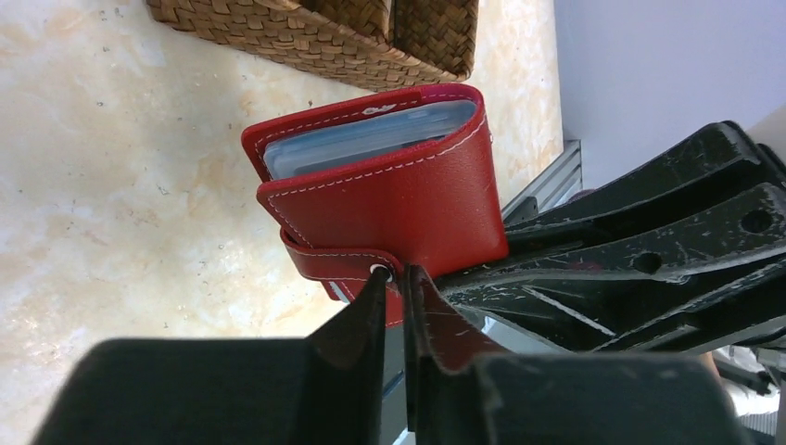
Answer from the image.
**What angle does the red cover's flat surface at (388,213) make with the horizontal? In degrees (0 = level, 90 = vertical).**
55 degrees.

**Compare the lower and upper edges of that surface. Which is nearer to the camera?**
Upper.

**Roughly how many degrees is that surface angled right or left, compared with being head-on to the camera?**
Right by 8 degrees.

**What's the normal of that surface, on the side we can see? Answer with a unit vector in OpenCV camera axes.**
(0.10, 0.77, -0.64)

